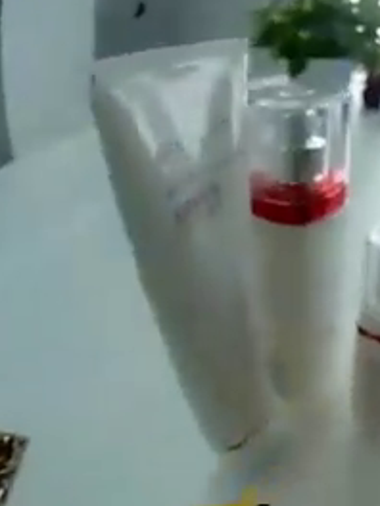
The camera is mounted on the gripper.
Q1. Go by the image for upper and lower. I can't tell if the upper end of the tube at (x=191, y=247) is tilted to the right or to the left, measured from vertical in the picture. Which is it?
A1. left

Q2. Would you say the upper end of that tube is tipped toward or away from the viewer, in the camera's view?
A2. toward

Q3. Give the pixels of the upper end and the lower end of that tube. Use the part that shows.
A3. (x=175, y=45) and (x=239, y=447)

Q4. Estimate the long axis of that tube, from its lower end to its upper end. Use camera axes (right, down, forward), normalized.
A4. [-0.17, -0.88, -0.44]

